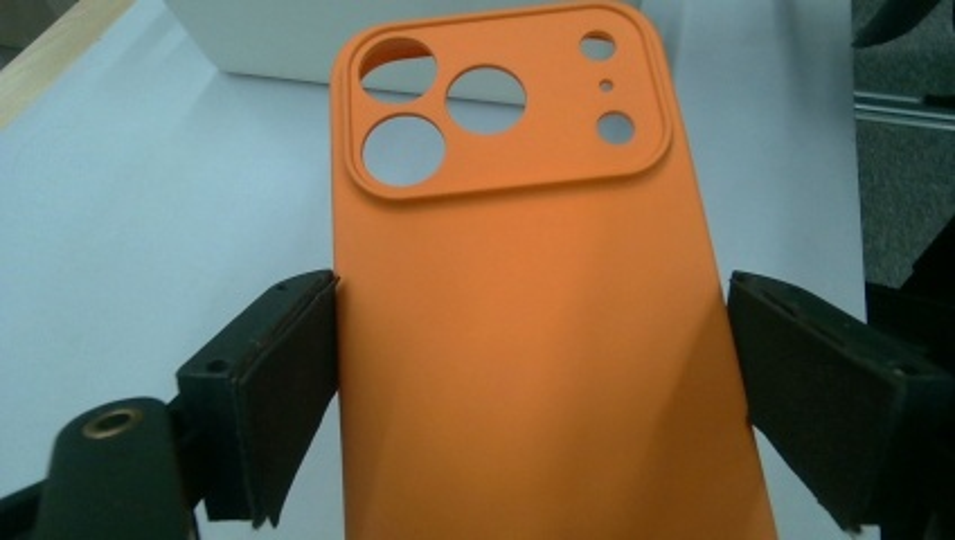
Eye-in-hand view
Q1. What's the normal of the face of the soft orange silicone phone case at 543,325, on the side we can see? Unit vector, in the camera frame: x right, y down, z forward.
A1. x=-0.02, y=-0.24, z=-0.97

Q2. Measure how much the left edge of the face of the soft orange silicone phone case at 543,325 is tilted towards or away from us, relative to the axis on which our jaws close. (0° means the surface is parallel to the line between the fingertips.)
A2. 1 degree away

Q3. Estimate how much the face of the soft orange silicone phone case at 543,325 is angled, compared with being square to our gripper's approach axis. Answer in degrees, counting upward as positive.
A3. 31

